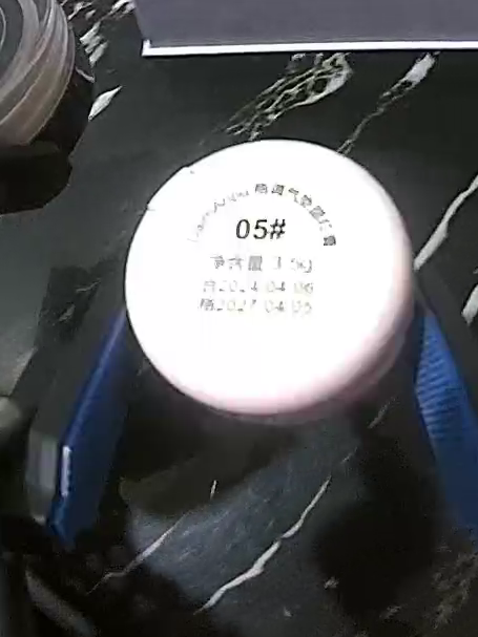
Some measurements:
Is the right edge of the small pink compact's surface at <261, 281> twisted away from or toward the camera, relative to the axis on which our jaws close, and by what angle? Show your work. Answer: Normal (right, down, forward): (-0.17, -0.22, -0.96)
Line between the fingertips: (1.00, 0.01, -0.05)
Result: 7° toward
